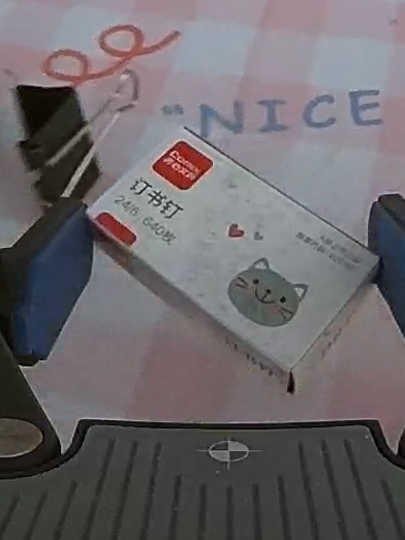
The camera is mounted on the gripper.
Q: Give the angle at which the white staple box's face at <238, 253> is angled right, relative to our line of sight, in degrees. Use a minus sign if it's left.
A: -2
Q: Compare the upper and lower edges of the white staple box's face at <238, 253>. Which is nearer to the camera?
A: the lower edge
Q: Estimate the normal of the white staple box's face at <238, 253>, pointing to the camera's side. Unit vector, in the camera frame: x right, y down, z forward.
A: [-0.06, -0.52, -0.85]
